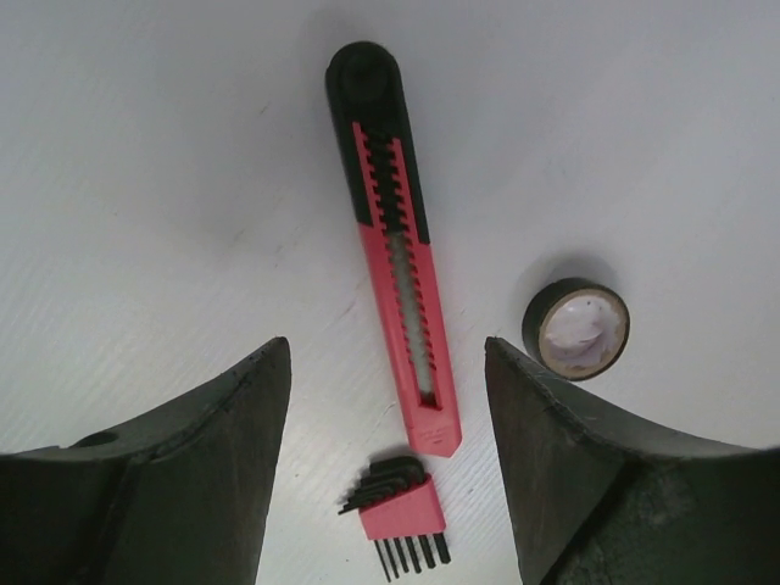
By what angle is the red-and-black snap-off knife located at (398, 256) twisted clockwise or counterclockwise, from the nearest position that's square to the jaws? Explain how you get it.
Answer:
Ends: upper (356, 43); lower (438, 458)
Axis, lower to upper (right, down, forward): [-0.19, -0.92, -0.33]
Fingers: [0.00, -0.77, 0.64]
Result: Counterclockwise by 12 deg
